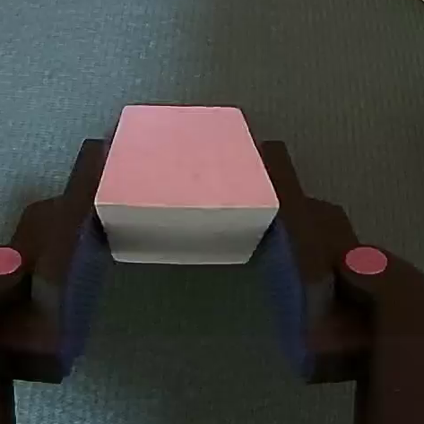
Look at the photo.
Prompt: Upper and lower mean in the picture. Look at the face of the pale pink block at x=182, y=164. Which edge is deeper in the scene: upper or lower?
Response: Upper

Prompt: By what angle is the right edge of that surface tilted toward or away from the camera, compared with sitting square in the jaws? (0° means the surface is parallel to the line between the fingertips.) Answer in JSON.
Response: {"direction": "none", "degrees": 0}

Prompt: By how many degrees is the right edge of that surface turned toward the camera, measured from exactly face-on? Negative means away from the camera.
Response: -1

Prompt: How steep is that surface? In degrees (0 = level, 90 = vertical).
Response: 33 deg

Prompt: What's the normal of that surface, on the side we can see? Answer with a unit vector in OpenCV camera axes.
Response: x=0.03, y=-0.79, z=-0.61

